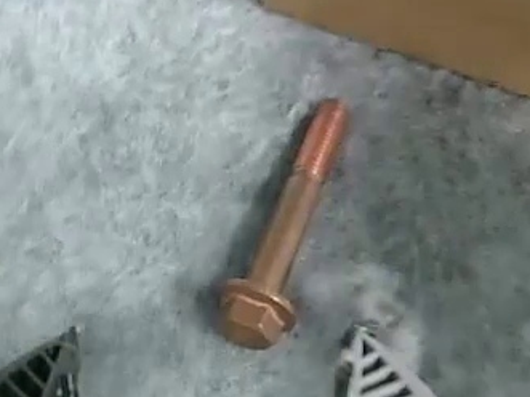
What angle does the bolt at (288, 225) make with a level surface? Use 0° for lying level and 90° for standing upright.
4°
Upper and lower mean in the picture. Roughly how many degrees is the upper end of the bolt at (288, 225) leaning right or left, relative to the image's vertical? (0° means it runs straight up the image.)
22° right
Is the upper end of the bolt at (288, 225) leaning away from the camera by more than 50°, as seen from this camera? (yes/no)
No
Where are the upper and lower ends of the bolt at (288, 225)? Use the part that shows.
(338, 99) and (240, 346)
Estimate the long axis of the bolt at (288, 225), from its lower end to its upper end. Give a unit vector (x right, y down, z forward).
(0.32, -0.77, 0.55)
